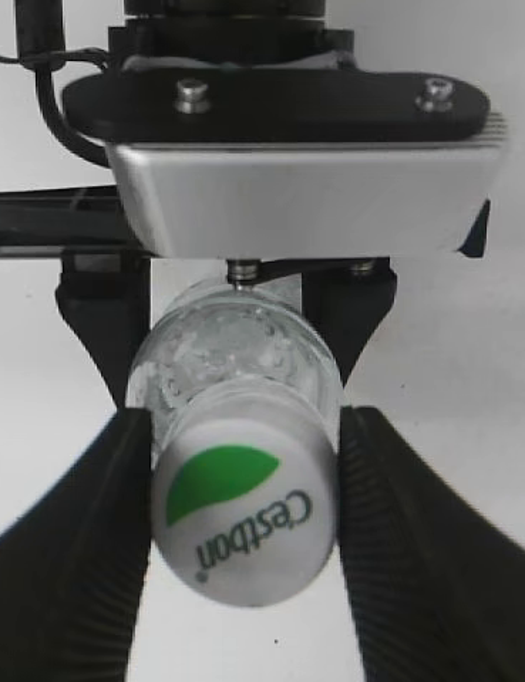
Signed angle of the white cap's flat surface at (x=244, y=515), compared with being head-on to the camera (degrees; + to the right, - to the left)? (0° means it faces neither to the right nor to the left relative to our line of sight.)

-6

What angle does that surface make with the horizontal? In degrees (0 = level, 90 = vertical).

4°

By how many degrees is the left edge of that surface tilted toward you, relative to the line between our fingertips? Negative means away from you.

-6

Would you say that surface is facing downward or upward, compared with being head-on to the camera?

downward

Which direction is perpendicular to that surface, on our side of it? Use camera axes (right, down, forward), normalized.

[-0.07, 0.12, -0.99]

